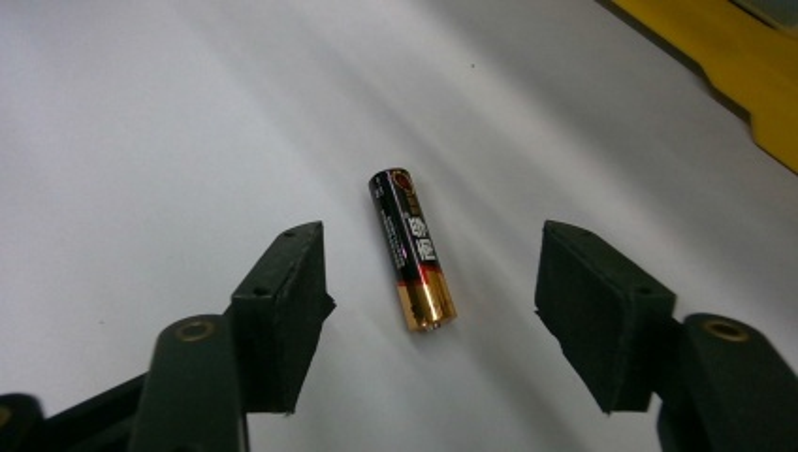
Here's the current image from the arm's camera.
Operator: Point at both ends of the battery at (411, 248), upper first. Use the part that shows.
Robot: (388, 169) and (434, 328)
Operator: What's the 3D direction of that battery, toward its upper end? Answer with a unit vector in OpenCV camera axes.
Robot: [-0.26, -0.91, 0.33]
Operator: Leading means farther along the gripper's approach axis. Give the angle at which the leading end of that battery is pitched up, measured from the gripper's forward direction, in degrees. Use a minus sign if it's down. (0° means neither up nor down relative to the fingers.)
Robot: 53
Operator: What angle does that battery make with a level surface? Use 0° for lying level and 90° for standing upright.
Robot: 2°
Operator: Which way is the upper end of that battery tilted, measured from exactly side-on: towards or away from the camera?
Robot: away from the camera
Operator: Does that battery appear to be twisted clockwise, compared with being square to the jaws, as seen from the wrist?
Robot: no
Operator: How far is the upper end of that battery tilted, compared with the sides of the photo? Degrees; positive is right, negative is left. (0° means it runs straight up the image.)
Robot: -16
